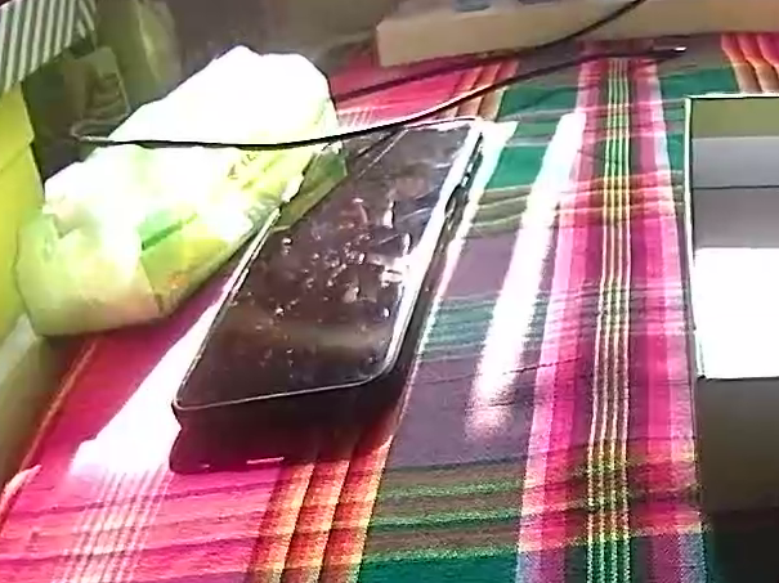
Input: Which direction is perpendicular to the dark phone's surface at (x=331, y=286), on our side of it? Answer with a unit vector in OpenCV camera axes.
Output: [-0.28, -0.81, -0.52]
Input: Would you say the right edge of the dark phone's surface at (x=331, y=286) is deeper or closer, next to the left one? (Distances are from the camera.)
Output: Closer.
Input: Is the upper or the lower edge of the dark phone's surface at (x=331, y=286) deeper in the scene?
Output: The upper edge.
